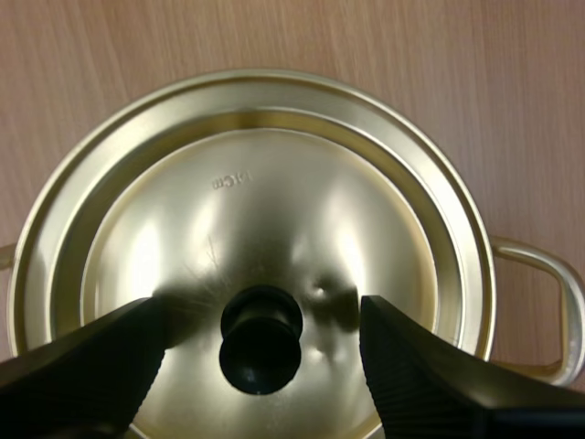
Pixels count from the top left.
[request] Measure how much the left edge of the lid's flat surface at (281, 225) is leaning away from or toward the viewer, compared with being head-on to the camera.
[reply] toward the viewer by 2 degrees
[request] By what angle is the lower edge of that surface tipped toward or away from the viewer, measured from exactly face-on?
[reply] away from the viewer by 5 degrees
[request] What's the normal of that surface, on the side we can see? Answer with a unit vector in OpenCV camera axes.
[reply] x=0.07, y=0.07, z=-0.99
